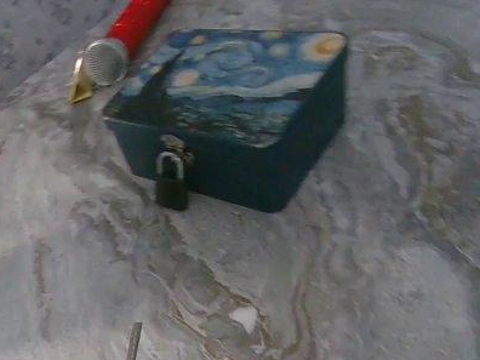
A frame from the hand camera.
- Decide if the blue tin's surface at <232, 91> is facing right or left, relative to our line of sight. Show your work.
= Normal (right, down, forward): [-0.19, -0.69, -0.70]
Result: left
